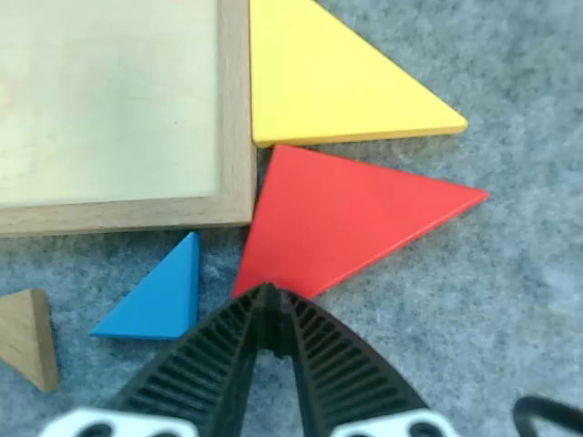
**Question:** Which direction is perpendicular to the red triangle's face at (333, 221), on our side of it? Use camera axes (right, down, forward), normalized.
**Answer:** [-0.15, -0.15, -0.98]

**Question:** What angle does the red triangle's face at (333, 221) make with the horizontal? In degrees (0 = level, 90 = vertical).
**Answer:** 2°

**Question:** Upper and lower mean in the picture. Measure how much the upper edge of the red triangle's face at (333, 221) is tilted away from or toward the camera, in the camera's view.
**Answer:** 8° away from the camera

